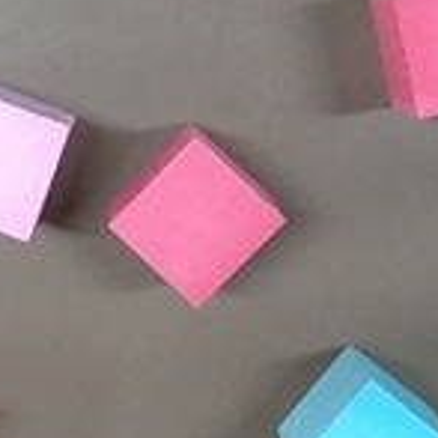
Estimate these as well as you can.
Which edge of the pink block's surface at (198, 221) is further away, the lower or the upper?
Lower.
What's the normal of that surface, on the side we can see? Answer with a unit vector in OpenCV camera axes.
x=0.06, y=0.18, z=-0.98
